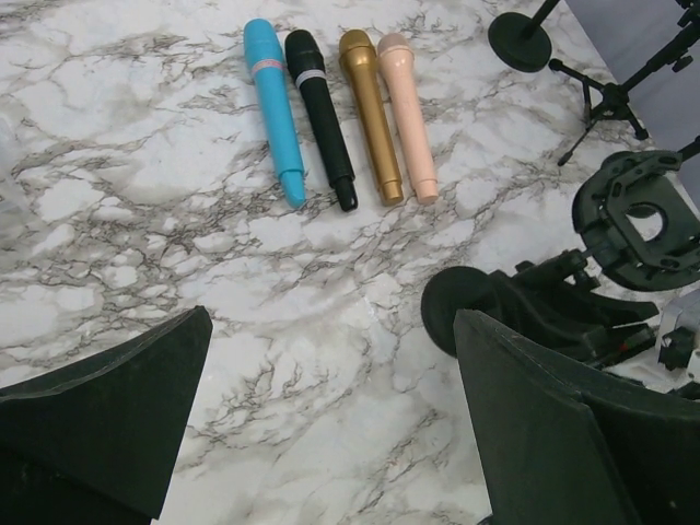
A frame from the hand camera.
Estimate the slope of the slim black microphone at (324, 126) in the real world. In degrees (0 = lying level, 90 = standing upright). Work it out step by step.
Ends: upper (294, 30); lower (351, 210)
Axis, lower to upper (right, down, forward): x=-0.29, y=-0.94, z=0.19
Up: x=0.27, y=-0.33, z=-0.91
Result: 3 degrees
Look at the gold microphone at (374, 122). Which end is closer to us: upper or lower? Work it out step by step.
Ends: lower (394, 204); upper (351, 30)
Axis, upper to lower (right, down, forward): x=0.20, y=0.95, z=-0.23
Result: lower
